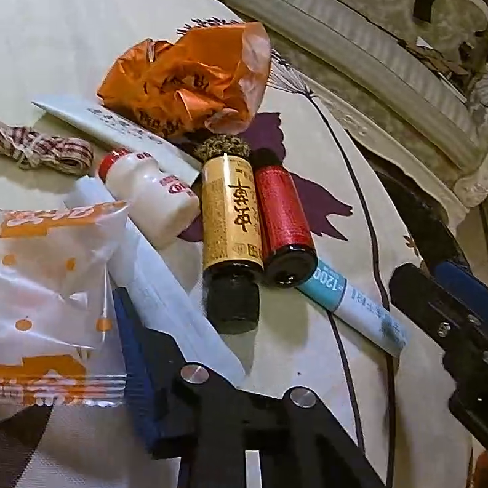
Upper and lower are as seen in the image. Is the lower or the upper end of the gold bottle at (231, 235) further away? The upper end.
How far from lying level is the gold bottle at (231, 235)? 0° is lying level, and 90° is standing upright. 9 degrees.
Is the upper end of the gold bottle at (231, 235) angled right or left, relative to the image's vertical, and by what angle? Left by 3 degrees.
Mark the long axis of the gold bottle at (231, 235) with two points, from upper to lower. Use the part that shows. (221, 137) and (231, 334)
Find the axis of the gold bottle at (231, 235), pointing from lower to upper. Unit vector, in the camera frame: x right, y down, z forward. (-0.07, -0.91, 0.41)
